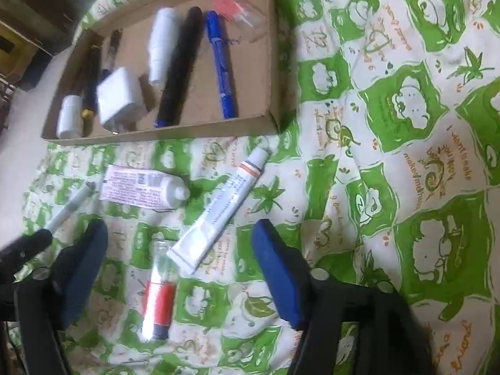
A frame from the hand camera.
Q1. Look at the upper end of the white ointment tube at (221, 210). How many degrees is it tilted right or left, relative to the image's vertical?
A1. 36° right

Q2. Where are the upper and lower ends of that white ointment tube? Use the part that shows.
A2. (263, 149) and (176, 268)

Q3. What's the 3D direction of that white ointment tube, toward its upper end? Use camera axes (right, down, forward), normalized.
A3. [0.58, -0.82, -0.02]

